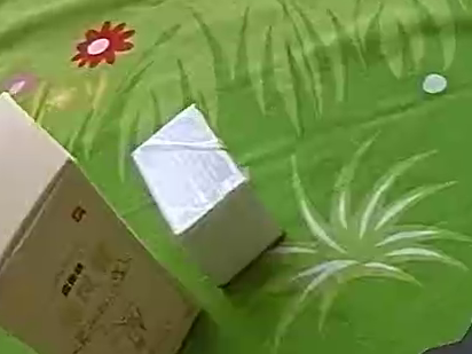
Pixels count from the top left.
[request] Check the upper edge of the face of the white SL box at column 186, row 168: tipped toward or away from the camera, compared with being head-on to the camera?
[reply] Away
